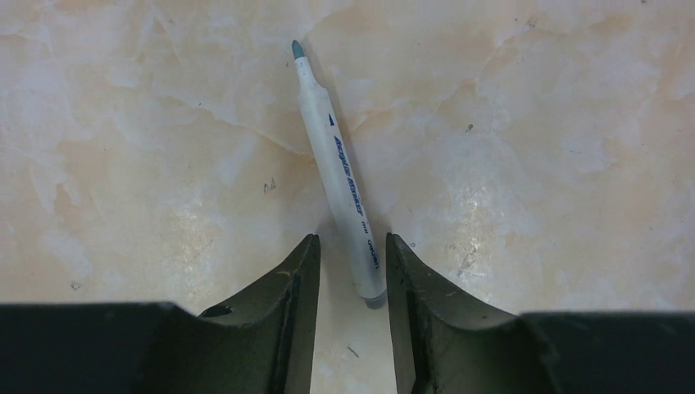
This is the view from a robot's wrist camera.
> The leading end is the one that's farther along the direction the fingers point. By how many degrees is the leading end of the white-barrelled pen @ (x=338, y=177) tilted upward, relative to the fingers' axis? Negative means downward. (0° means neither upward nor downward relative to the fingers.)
47
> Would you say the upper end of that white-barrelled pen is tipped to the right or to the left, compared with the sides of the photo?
Left.
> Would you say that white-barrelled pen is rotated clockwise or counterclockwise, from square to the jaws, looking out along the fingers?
CCW.
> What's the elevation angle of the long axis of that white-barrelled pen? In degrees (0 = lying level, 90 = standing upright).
0 degrees.
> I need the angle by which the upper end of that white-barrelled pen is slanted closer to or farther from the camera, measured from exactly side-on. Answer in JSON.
{"direction": "closer", "degrees": 3}
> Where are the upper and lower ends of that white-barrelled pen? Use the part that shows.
(x=294, y=40) and (x=380, y=307)
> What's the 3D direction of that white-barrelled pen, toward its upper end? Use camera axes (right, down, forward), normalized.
x=-0.31, y=-0.95, z=-0.11
